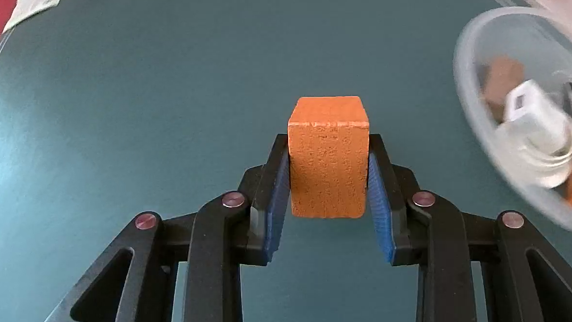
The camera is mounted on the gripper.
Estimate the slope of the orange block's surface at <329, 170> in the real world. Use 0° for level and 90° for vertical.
53 degrees
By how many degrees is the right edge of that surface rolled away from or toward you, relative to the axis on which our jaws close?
4 degrees toward
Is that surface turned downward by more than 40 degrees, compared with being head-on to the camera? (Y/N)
N
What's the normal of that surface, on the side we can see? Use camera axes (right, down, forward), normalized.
x=-0.20, y=0.44, z=-0.88
